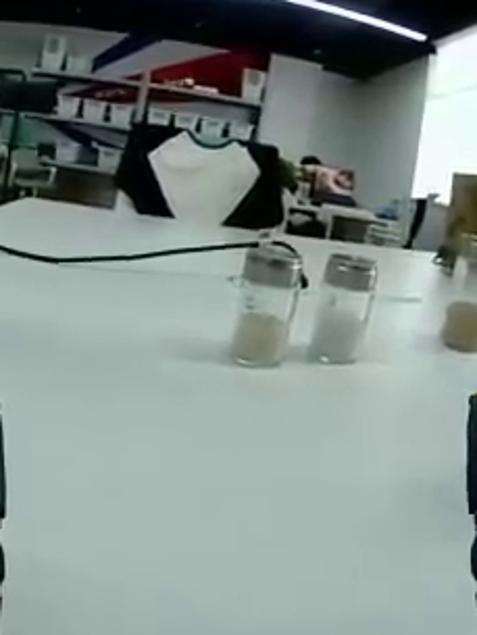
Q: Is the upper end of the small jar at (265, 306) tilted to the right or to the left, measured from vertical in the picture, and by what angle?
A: 11° right
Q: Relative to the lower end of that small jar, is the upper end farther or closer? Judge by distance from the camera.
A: closer
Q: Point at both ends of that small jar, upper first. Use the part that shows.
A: (276, 246) and (254, 367)
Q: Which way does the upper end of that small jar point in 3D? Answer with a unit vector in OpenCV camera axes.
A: x=0.17, y=-0.95, z=-0.27
